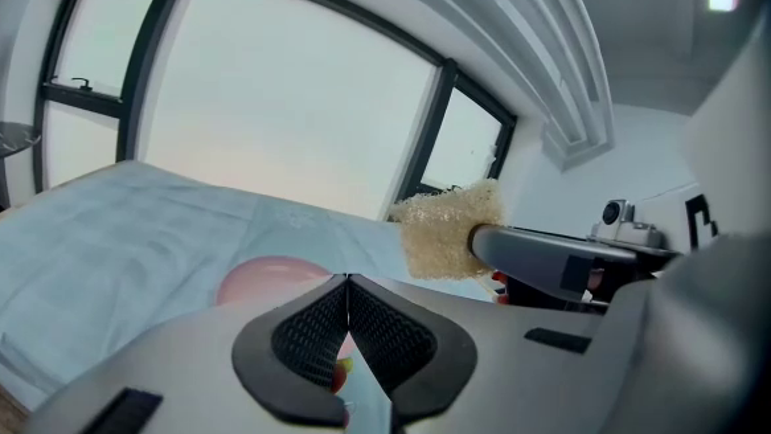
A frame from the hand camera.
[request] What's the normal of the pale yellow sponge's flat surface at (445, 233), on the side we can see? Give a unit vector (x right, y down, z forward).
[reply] [-0.43, 0.14, -0.89]
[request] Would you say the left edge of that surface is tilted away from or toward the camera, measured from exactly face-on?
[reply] Away.
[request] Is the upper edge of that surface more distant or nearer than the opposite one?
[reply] Nearer.
